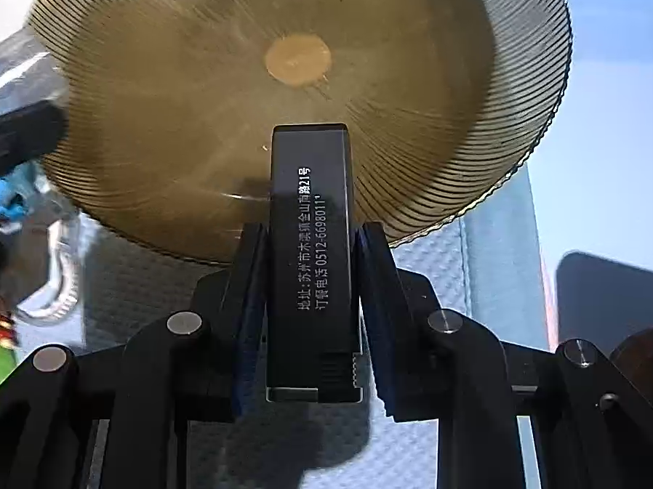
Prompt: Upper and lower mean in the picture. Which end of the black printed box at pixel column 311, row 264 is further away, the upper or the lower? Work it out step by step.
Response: Ends: upper column 313, row 123; lower column 309, row 403
Axis, lower to upper (right, down, forward): (0.00, -0.94, 0.34)
Result: The upper end

